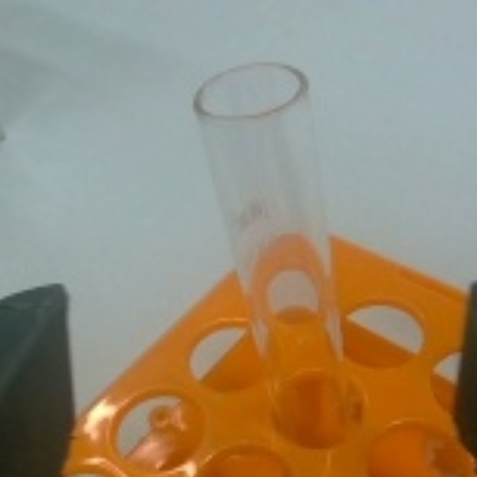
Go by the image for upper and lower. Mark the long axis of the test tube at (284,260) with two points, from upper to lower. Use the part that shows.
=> (240,67) and (325,446)
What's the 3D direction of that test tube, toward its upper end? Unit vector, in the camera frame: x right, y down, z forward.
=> x=-0.21, y=-0.75, z=-0.63
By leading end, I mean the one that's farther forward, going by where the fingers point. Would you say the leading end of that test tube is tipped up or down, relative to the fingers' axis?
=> down
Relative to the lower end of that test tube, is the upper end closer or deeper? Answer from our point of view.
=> closer
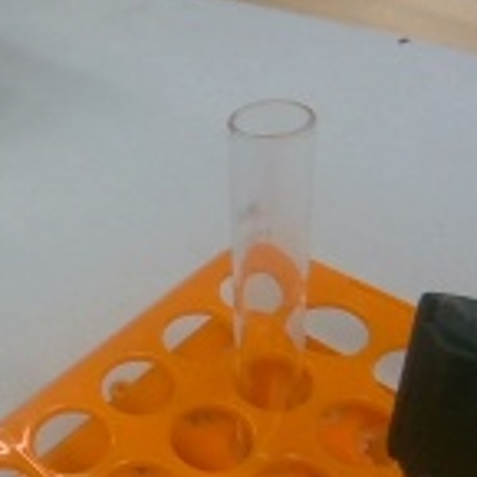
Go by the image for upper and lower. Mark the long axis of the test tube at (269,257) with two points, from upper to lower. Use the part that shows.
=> (266,100) and (271,409)
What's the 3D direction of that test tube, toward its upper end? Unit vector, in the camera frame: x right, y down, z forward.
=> x=-0.05, y=-0.80, z=-0.59
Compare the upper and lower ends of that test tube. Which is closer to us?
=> upper
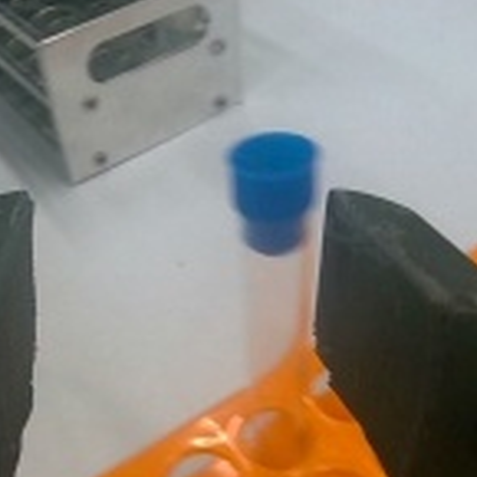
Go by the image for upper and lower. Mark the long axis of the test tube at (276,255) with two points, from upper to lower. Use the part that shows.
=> (275,133) and (278,377)
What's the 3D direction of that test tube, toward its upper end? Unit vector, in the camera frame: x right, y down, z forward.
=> x=-0.04, y=-0.76, z=-0.65
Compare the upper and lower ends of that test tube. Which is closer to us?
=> upper
